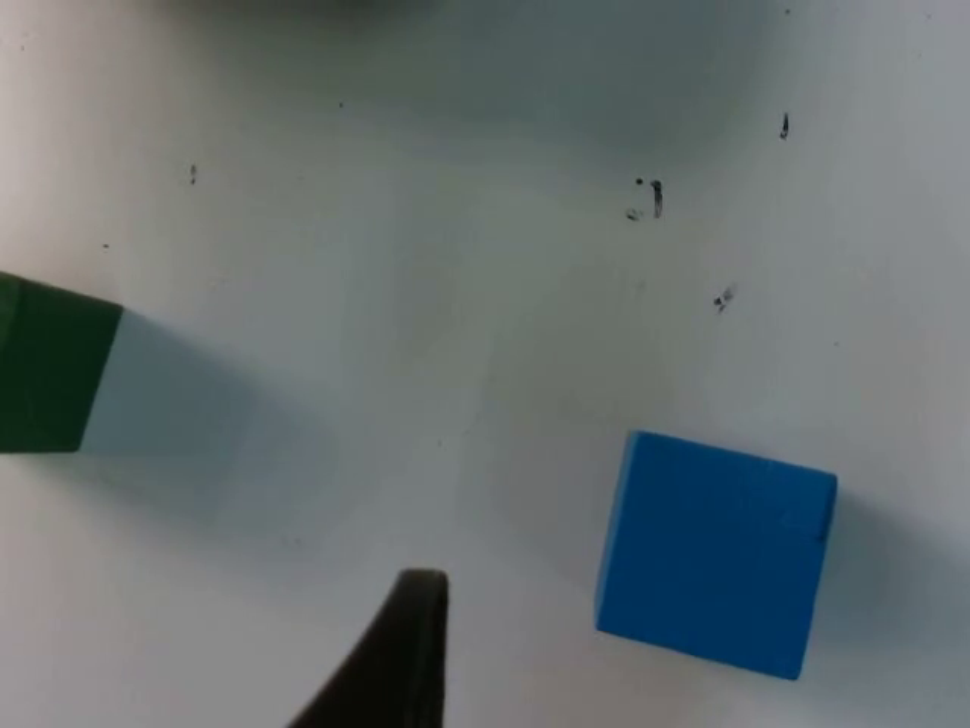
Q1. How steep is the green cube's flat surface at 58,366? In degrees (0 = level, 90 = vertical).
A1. 90°.

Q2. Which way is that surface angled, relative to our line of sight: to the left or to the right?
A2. Right.

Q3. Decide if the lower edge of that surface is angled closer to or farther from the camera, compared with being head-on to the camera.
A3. Farther.

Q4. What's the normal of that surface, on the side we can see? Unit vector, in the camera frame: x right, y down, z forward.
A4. x=0.95, y=0.28, z=-0.15

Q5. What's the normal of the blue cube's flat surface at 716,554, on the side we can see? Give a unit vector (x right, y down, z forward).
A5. x=-0.13, y=-0.11, z=-0.99

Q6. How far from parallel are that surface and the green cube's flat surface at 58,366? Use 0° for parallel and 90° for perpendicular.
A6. 90°.

